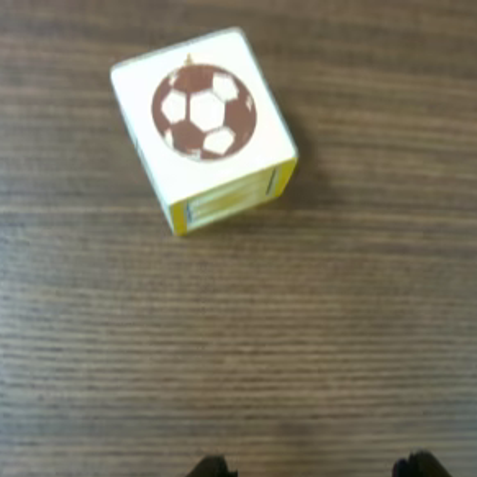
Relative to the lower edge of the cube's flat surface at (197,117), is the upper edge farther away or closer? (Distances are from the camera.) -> Farther away
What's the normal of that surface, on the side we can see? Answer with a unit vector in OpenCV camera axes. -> (0.04, -0.21, -0.98)
